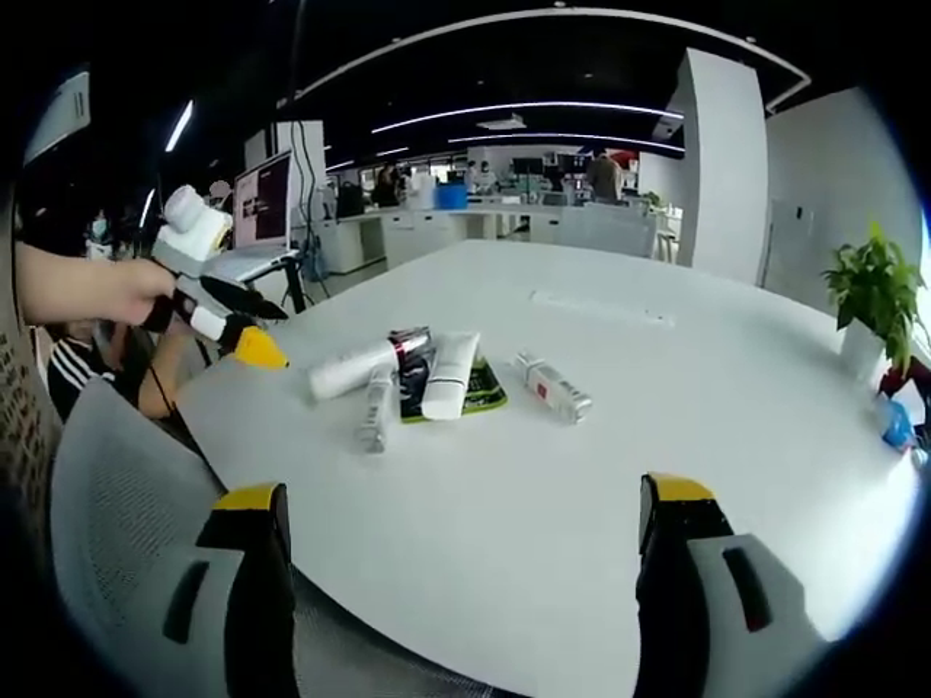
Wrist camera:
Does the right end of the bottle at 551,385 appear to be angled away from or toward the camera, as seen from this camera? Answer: toward
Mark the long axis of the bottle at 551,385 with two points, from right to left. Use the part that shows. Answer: 584,415 and 517,355
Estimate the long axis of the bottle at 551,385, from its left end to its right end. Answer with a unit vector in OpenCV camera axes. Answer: (0.41, 0.46, -0.79)
